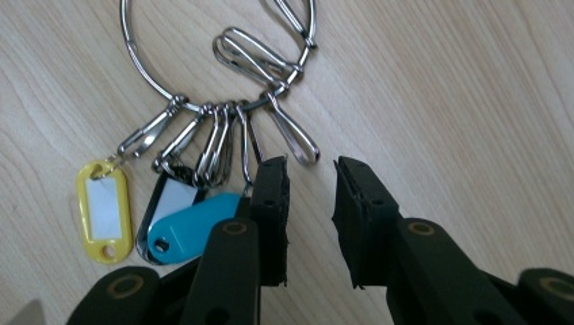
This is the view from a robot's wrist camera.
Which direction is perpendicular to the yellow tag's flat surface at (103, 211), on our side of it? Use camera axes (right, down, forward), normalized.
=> (0.05, 0.06, -1.00)
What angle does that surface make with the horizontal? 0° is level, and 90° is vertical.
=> 0°
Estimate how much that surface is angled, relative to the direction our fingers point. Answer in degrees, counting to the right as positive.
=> 2
